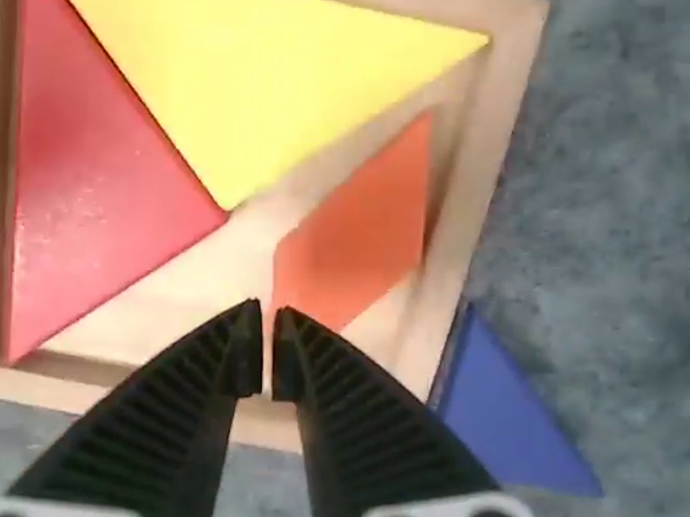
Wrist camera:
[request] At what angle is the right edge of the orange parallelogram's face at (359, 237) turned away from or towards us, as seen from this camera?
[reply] 1 degree towards.
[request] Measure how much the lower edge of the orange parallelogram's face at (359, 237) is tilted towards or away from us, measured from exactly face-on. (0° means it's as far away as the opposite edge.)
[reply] 18 degrees away.
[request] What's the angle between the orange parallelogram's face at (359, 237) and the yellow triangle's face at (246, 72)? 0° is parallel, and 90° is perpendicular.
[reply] 5 degrees.
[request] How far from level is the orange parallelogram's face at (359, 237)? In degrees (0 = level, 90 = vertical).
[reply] 4 degrees.
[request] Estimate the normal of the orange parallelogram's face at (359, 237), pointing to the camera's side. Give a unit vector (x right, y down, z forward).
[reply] x=-0.04, y=0.34, z=-0.94
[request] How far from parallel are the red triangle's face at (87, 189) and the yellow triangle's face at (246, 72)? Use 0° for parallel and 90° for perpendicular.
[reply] 3 degrees.
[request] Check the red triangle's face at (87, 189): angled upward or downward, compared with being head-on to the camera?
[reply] Down.
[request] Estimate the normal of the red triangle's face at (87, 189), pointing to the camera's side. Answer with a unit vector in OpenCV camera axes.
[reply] x=-0.01, y=0.35, z=-0.94
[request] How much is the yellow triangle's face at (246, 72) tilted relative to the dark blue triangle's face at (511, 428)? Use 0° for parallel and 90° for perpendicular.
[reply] 2 degrees.
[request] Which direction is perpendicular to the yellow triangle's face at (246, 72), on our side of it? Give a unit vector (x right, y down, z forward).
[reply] x=0.04, y=0.36, z=-0.93
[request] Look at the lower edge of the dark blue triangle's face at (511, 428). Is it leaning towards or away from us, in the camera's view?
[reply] Away.
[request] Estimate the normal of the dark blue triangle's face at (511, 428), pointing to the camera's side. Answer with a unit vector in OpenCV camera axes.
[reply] x=0.01, y=0.38, z=-0.92
